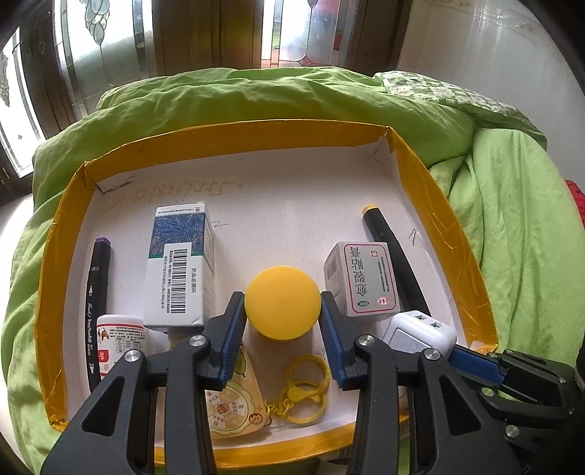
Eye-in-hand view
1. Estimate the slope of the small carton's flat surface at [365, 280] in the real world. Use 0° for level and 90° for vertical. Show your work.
Normal (right, down, forward): (0.15, -0.50, -0.85)
Up: (0.12, -0.50, -0.86)
Result: 2°
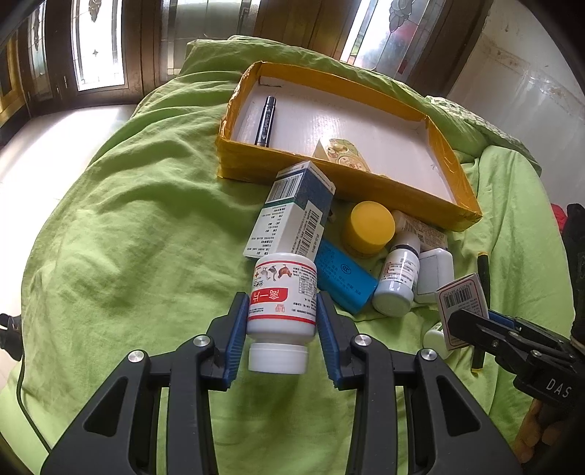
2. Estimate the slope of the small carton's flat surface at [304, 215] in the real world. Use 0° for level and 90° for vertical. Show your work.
Normal (right, down, forward): (0.66, -0.03, -0.75)
Up: (0.28, -0.49, -0.83)
Result: 35°
